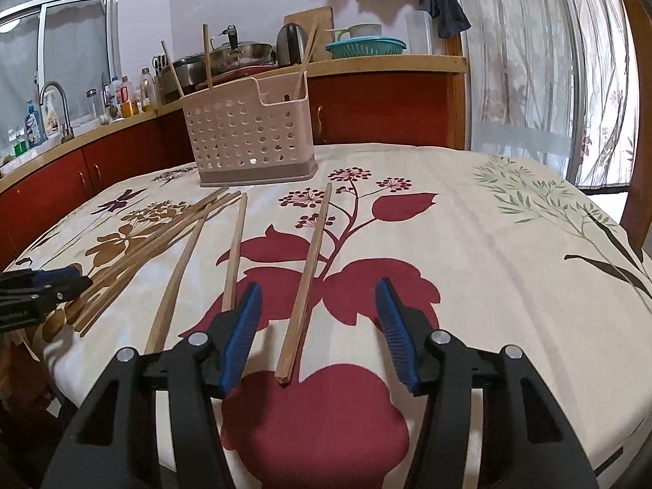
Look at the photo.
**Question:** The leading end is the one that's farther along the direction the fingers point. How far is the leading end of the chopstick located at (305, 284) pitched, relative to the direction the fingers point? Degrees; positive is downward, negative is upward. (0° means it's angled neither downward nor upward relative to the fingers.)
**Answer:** -14

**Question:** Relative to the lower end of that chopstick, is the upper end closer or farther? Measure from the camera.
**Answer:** Farther

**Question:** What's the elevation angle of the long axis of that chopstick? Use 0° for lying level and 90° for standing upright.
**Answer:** 1 degree

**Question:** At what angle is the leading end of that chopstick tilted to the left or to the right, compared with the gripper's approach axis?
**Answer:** To the right by 8 degrees

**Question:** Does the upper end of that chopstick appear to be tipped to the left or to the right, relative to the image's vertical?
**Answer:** To the right

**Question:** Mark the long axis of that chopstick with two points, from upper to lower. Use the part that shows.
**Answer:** (330, 183) and (281, 384)

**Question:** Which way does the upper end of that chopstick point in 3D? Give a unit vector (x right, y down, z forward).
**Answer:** x=0.10, y=-0.56, z=0.82

